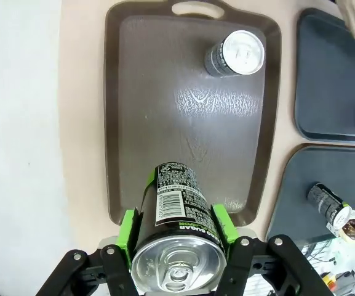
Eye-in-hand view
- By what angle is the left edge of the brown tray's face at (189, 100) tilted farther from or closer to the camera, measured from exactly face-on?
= Closer by 8 deg
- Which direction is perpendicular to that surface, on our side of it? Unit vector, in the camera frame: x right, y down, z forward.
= x=0.08, y=0.30, z=-0.95
